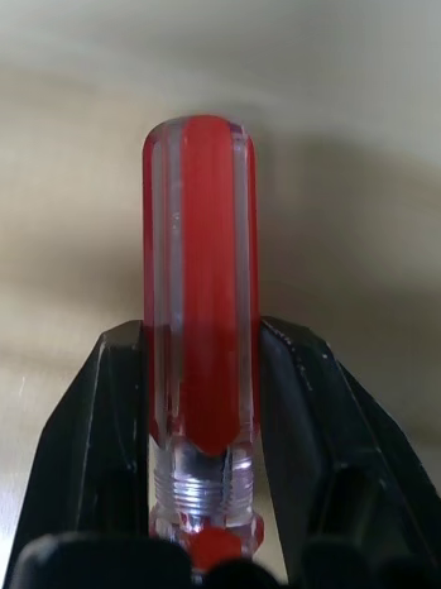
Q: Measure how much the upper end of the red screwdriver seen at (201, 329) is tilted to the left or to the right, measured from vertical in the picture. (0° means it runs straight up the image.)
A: 1° to the left
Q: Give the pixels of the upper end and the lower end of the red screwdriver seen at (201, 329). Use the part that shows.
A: (195, 116) and (206, 554)
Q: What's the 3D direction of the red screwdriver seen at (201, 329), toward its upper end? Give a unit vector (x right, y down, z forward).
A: (-0.03, -1.00, 0.00)
